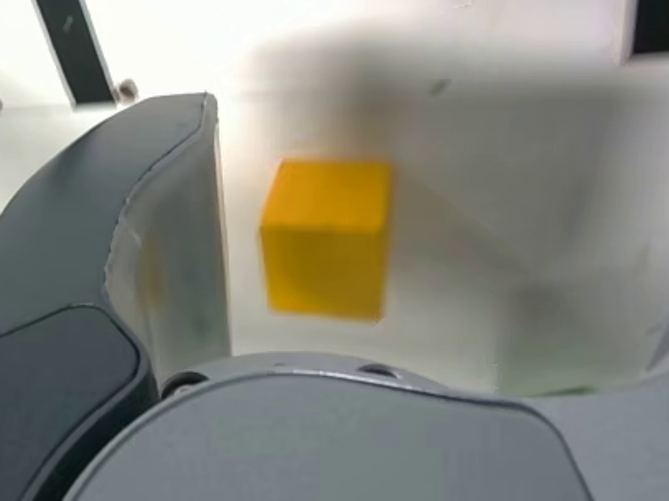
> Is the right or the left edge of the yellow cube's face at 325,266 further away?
the left edge
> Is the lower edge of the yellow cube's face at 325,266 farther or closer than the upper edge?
farther
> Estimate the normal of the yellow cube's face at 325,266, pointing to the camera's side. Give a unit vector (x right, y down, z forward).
x=-0.14, y=0.63, z=-0.77
